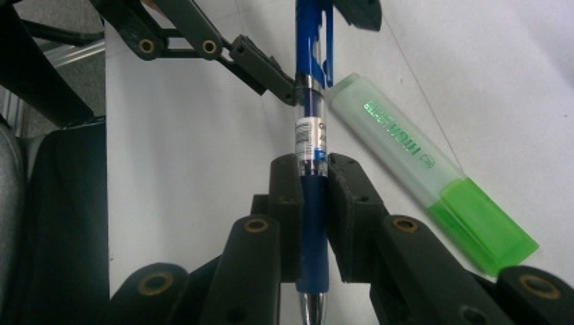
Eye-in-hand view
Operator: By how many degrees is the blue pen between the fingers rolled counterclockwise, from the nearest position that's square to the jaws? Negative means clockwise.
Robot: 1
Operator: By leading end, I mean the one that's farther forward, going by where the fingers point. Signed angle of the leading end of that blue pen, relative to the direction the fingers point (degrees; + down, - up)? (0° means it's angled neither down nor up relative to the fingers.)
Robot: -68
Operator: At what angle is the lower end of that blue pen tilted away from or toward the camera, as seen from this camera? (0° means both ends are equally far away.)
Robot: toward by 6°
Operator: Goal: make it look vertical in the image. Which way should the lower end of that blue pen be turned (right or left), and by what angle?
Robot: turn it left by 1°
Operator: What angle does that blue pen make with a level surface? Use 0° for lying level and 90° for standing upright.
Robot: 15°
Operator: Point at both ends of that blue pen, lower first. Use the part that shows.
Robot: <314, 324> and <310, 0>
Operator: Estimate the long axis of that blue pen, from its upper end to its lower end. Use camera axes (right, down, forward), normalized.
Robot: [0.01, 1.00, -0.08]
